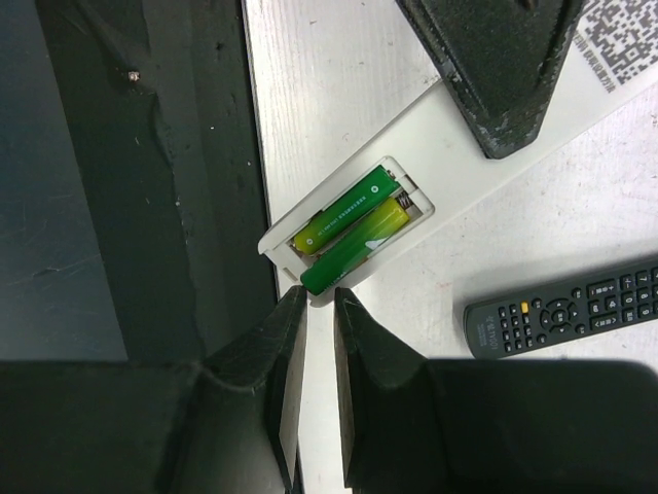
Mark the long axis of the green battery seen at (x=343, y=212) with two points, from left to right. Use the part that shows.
(x=297, y=249) and (x=391, y=175)

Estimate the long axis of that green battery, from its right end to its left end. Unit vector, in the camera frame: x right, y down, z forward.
x=-0.71, y=0.53, z=0.46

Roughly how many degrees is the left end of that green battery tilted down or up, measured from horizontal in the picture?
Down by 38 deg.

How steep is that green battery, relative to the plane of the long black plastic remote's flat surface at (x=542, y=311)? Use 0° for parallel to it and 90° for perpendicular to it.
18 deg.

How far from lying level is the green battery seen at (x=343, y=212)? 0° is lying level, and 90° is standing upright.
14 deg.

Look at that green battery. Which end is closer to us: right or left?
The right end.

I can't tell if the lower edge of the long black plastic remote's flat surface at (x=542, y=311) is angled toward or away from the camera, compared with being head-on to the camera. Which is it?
Away from the camera.

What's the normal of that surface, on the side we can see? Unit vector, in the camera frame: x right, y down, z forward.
x=0.01, y=0.28, z=-0.96

